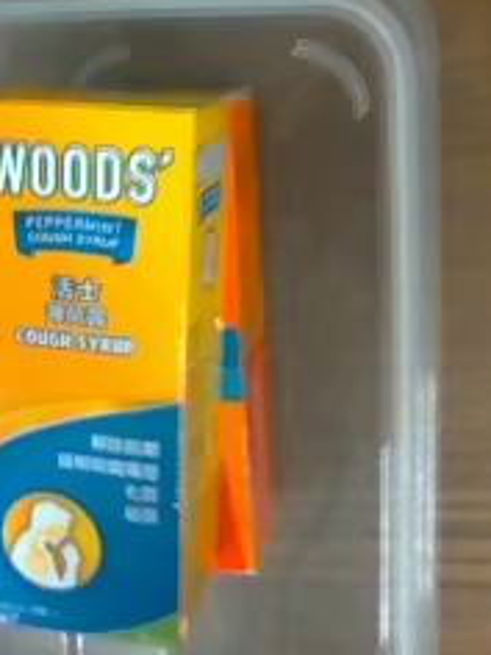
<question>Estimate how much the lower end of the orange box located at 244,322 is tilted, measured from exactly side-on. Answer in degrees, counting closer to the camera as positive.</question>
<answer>-15</answer>
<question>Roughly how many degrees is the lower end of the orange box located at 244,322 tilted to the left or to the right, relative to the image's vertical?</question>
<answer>to the right by 1°</answer>
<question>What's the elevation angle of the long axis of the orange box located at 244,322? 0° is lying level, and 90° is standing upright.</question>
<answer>3°</answer>
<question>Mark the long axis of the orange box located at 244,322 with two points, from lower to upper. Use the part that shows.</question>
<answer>248,573 and 240,93</answer>
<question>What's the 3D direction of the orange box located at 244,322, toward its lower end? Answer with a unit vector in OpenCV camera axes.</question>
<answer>[0.02, 0.97, 0.25]</answer>
